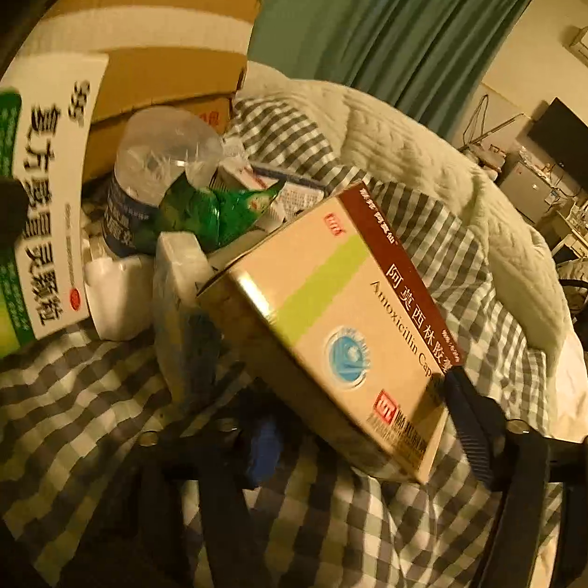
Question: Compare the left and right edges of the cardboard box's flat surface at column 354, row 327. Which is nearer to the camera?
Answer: The left edge.

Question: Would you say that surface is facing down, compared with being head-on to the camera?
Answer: No.

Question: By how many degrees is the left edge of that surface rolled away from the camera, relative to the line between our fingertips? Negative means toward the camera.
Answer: -47

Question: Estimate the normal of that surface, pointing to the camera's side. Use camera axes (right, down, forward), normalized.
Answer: x=0.55, y=-0.29, z=-0.79

